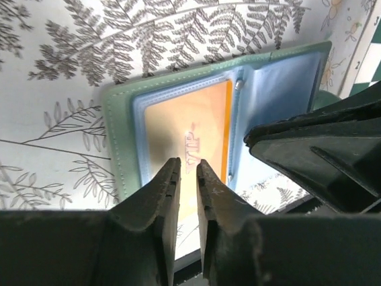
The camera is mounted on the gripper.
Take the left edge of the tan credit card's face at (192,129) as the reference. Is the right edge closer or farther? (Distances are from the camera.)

farther

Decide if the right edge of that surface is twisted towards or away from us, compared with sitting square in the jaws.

away from us

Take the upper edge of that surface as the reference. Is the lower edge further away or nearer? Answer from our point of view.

further away

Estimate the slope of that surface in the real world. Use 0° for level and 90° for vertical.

1 degree

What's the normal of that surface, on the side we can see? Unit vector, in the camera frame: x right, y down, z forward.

[0.56, 0.47, -0.68]

